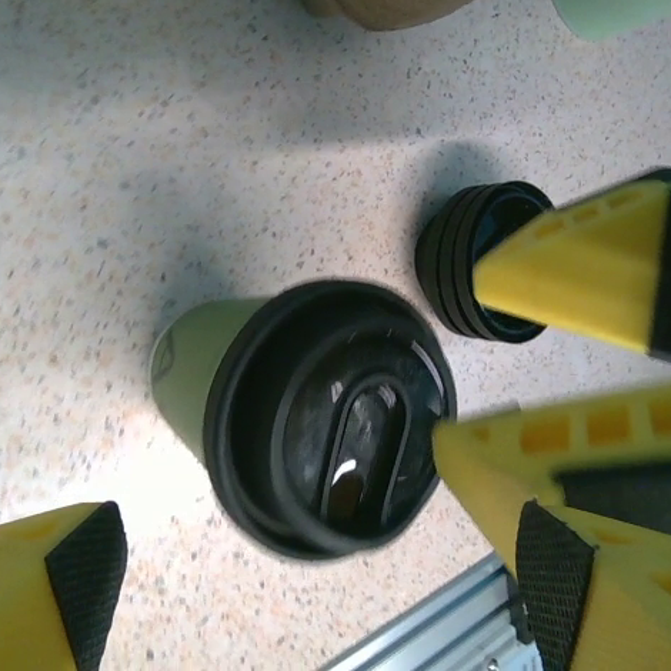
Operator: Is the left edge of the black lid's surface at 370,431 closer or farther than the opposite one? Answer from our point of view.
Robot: Closer.
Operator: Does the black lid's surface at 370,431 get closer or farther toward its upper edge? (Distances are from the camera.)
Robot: Closer.
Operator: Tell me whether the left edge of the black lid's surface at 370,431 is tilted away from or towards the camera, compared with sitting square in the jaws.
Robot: Towards.
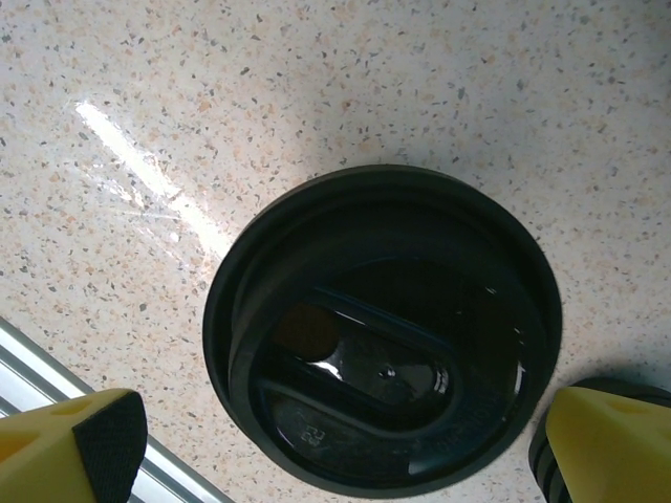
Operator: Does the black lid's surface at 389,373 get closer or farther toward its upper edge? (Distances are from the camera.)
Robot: Closer.
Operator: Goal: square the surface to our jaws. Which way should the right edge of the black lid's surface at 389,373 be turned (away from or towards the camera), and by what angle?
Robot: Turn it away from the camera by 1 deg.
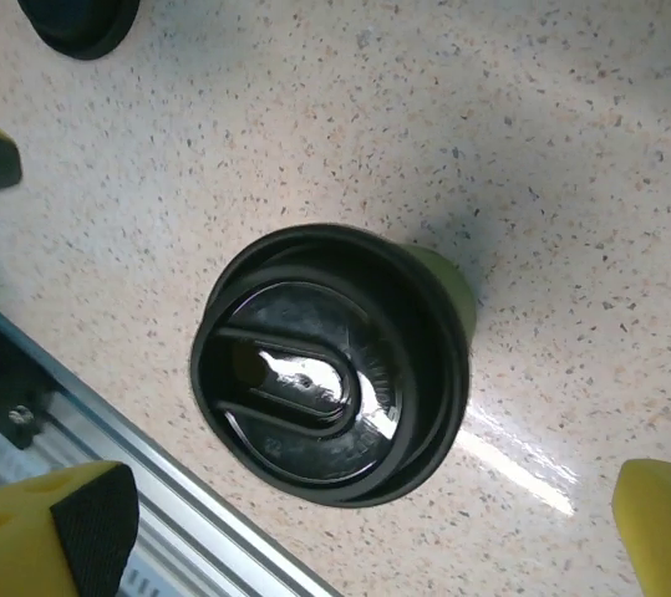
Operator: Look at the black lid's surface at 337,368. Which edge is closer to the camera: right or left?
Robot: Right.
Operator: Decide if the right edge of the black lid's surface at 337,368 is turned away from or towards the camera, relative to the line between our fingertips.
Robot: Towards.
